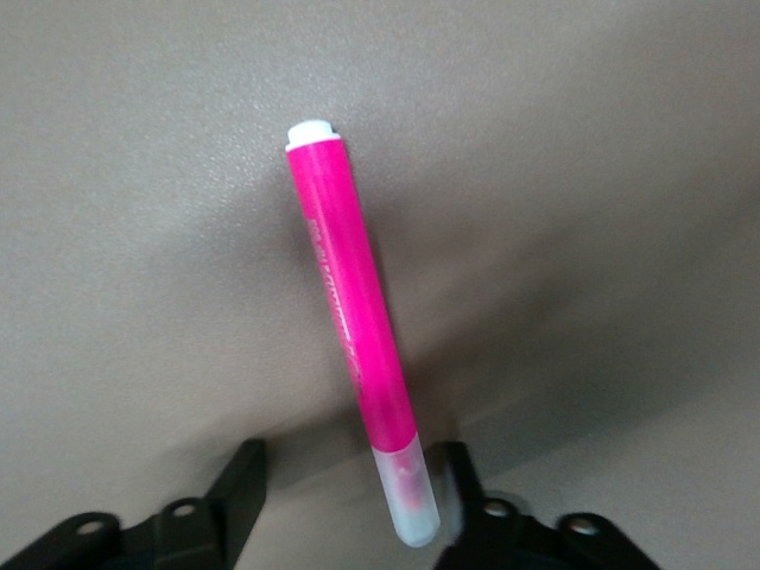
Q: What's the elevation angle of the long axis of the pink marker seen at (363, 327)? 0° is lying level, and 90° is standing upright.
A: 0°
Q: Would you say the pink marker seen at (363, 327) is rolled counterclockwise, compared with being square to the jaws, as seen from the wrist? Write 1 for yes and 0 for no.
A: 1
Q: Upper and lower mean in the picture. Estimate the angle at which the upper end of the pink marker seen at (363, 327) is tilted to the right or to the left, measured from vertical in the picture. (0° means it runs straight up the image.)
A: left by 15°
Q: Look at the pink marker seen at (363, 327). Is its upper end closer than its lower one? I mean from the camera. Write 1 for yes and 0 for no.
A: 1
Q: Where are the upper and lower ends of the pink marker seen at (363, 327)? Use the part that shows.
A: (306, 121) and (422, 545)
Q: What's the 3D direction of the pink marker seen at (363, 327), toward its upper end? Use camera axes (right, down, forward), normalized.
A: (-0.24, -0.94, -0.24)
